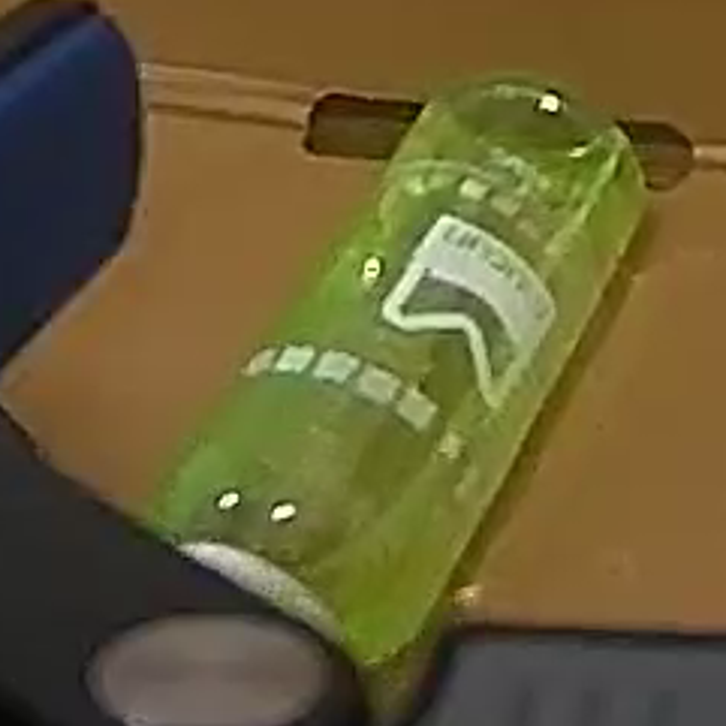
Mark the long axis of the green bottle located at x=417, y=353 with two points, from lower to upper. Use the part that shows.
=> x=271, y=613 and x=564, y=91
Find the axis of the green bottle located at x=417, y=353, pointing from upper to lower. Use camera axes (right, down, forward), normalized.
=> [-0.40, 0.68, -0.62]
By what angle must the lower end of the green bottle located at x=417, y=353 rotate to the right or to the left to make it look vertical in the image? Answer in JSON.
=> {"turn": "right", "degrees": 29}
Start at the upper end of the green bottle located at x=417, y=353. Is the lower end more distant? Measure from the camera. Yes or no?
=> no
